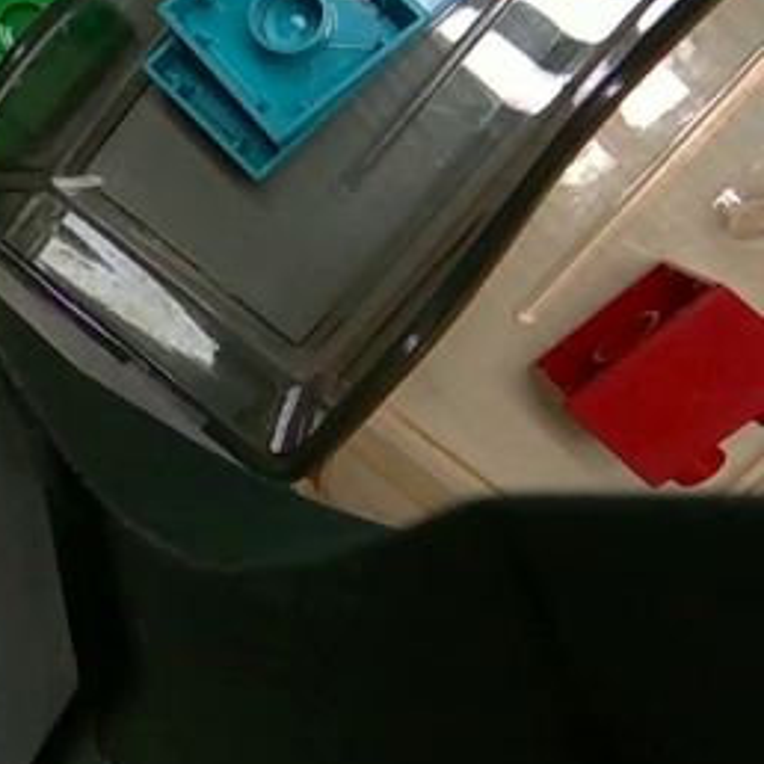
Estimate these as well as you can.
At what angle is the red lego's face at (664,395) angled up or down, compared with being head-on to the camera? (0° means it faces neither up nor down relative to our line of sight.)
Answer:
Down by 15 deg.
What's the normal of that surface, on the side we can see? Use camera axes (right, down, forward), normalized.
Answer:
(0.01, 0.26, -0.97)
